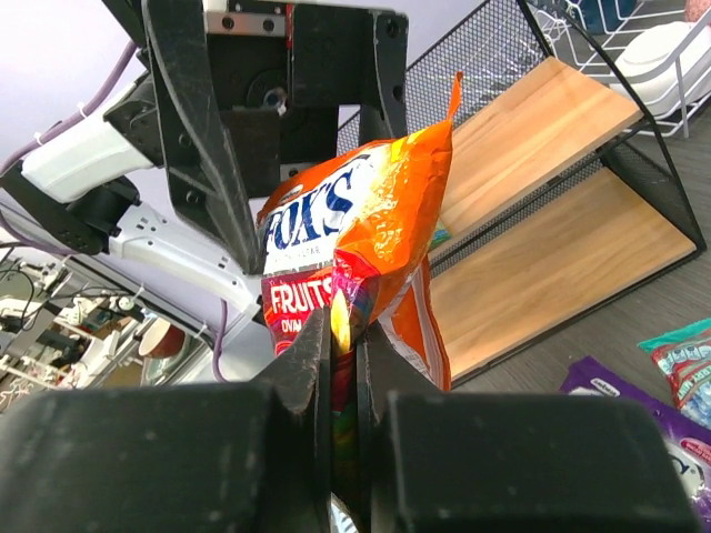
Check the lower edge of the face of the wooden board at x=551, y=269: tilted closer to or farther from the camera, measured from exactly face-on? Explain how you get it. Normal (right, down, forward): (-0.65, -0.55, -0.52)
Result: Closer to the camera
